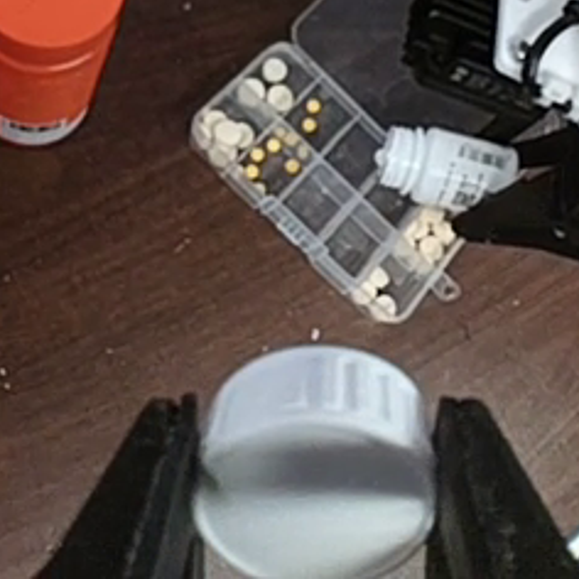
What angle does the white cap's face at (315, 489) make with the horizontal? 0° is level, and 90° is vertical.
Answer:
39 deg
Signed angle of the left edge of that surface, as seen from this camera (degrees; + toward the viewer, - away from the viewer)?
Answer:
-3
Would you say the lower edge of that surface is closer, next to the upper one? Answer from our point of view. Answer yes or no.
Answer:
no
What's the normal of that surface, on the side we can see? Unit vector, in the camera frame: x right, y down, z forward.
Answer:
(-0.08, 0.39, -0.92)
